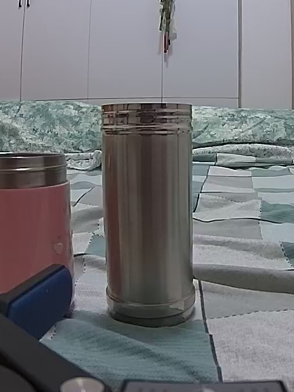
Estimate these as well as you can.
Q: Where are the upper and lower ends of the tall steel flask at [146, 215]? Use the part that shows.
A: [142, 102] and [153, 326]
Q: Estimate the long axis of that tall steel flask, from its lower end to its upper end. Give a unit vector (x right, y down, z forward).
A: (-0.04, -1.00, -0.08)
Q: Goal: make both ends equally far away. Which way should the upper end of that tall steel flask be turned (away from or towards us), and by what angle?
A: turn it away from us by 8 degrees
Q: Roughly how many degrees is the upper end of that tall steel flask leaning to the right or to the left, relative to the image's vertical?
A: to the left by 3 degrees
